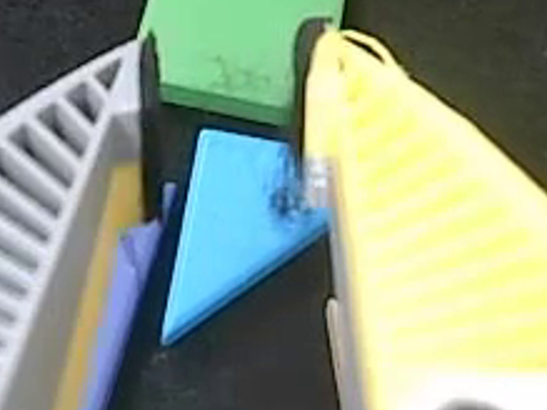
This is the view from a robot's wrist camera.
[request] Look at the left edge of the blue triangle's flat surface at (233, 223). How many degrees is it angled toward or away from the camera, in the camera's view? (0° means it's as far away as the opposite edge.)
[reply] toward the camera by 4°
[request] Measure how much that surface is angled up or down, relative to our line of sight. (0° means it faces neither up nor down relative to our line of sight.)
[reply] up by 17°
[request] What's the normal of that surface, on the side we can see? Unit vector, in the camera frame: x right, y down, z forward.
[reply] x=0.10, y=-0.30, z=-0.95
